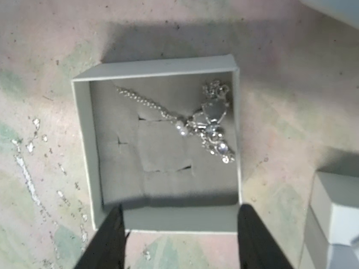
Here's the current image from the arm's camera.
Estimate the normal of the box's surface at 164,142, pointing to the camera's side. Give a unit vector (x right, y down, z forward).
x=-0.11, y=0.43, z=-0.89
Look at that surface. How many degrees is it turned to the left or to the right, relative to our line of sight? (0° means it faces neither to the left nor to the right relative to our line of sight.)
to the left by 10 degrees
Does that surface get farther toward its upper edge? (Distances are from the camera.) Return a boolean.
false
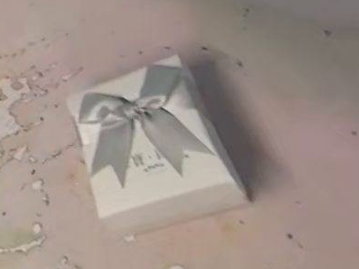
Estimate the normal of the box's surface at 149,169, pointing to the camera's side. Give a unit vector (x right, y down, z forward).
x=-0.26, y=-0.25, z=-0.93
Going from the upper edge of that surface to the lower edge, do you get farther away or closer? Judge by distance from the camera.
closer
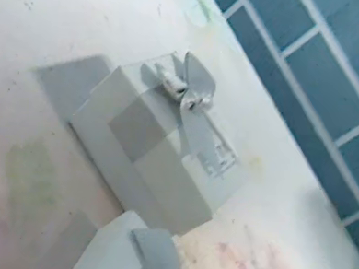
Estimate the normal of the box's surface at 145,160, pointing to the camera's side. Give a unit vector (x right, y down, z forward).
x=-0.31, y=0.17, z=-0.93
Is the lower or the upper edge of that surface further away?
the lower edge
